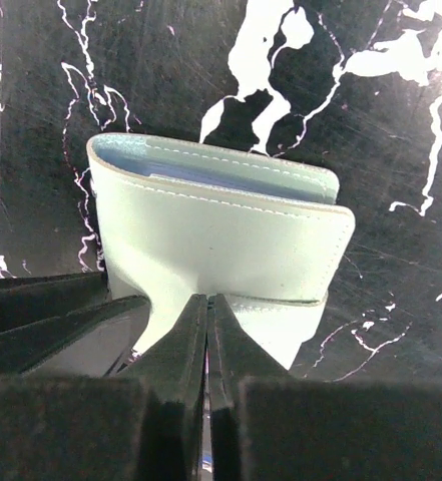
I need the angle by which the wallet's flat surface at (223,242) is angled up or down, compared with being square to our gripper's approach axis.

Up by 9°

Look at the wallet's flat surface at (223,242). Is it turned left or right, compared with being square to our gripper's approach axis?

Left

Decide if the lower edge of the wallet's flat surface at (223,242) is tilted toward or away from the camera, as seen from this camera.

Away

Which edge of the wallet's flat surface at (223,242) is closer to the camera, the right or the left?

Right

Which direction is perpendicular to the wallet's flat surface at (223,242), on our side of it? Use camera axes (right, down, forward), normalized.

[-0.23, 0.63, -0.74]

